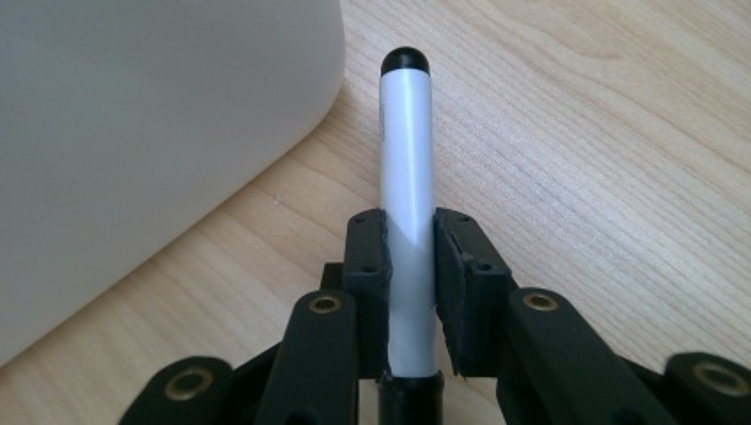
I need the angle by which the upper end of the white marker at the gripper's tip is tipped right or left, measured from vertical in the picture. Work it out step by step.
Ends: upper (402, 48); lower (415, 376)
Result: 2° left
